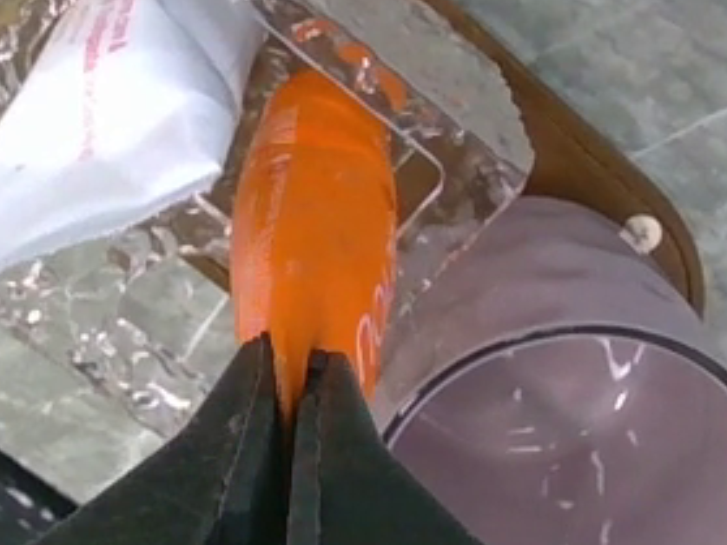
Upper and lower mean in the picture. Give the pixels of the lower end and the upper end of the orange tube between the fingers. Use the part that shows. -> 317,418 and 316,71
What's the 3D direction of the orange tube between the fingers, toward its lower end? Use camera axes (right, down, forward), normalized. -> x=0.04, y=0.55, z=-0.83
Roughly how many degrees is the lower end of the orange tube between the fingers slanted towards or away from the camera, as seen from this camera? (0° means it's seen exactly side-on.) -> towards the camera by 60 degrees
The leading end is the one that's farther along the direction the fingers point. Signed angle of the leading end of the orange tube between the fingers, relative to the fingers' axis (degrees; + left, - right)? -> 1
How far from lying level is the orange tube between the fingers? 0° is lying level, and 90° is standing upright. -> 82 degrees
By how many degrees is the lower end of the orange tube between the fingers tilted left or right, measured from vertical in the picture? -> 0 degrees
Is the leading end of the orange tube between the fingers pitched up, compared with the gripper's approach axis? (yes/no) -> no
